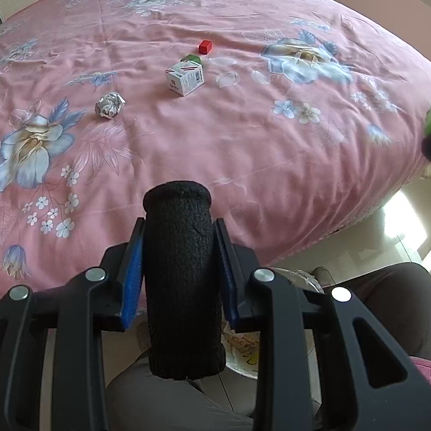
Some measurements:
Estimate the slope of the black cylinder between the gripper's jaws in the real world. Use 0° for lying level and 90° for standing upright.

6 degrees.

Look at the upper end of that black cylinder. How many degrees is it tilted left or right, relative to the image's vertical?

5 degrees left.

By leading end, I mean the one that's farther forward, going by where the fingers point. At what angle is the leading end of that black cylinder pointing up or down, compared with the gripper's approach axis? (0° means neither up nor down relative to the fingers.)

42 degrees up.

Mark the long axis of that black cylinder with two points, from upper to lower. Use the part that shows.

(172, 181) and (190, 379)

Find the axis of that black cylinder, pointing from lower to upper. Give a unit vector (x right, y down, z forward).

(-0.14, -0.93, 0.33)

